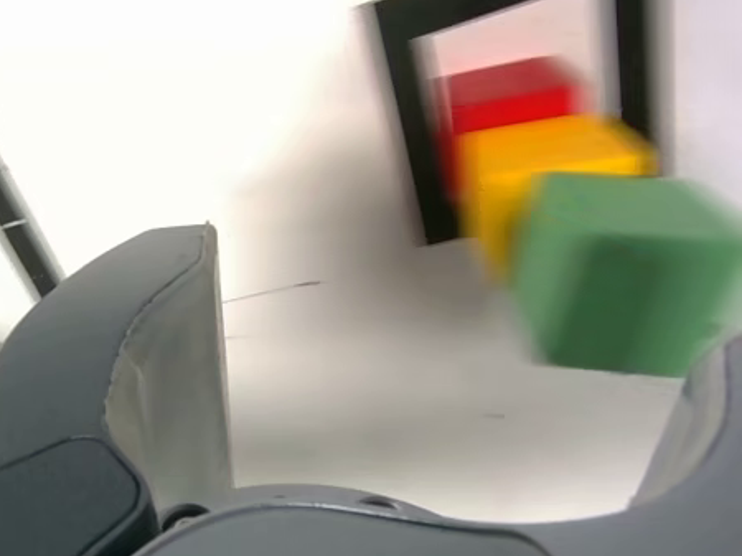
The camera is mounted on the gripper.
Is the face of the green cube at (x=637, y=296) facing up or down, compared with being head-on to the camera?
Down.
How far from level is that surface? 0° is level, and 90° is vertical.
5 deg.
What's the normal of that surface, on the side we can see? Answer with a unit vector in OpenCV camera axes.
x=-0.02, y=0.49, z=-0.87
